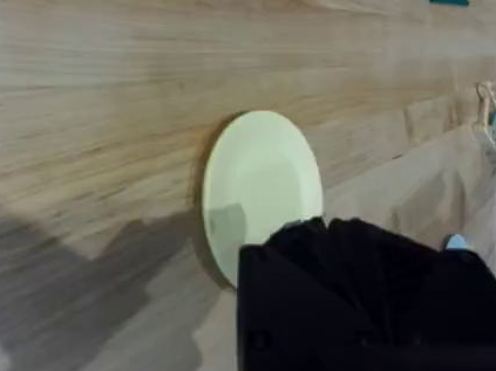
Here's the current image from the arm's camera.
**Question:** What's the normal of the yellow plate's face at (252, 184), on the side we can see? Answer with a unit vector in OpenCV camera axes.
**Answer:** (0.75, -0.01, -0.66)

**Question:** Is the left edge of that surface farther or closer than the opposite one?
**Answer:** closer

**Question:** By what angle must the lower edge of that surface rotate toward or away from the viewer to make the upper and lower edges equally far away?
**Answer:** turn it 1° away from the viewer

